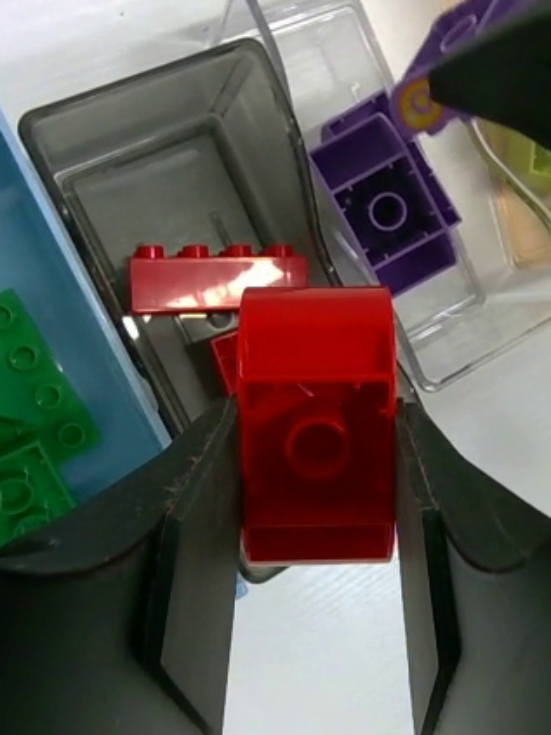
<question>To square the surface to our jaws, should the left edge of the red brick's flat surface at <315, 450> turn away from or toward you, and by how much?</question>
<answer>Turn it away from me by 5°</answer>
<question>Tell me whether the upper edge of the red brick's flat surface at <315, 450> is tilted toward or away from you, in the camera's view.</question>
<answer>Toward me</answer>
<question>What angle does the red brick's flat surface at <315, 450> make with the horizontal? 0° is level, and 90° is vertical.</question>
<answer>23°</answer>
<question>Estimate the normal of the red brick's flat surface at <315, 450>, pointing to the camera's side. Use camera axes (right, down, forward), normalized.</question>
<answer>x=-0.02, y=0.34, z=-0.94</answer>
